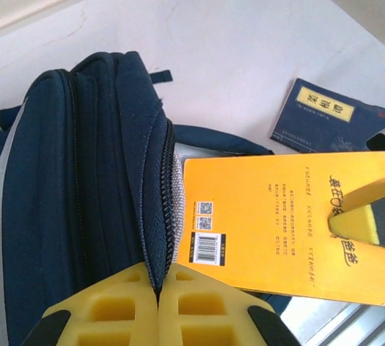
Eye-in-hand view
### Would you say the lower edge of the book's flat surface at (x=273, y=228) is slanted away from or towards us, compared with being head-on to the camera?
towards

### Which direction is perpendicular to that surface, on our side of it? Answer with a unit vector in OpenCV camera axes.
[-0.28, -0.37, -0.88]

